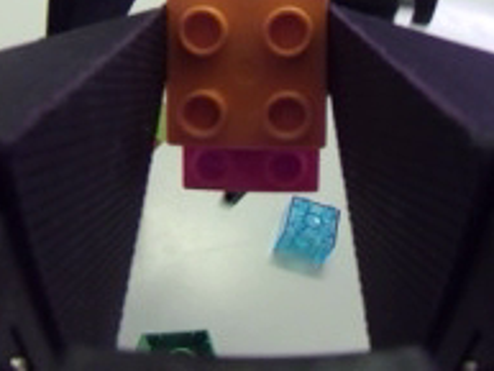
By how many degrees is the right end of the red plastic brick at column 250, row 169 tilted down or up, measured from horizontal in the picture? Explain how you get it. Ends: right column 318, row 170; left column 182, row 165
Result: Down by 2 degrees.
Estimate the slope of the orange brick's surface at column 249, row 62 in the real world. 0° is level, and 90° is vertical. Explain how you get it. Normal (right, down, forward): [-0.08, 0.31, -0.95]
Up: [0.28, -0.63, -0.73]
Result: 62 degrees.
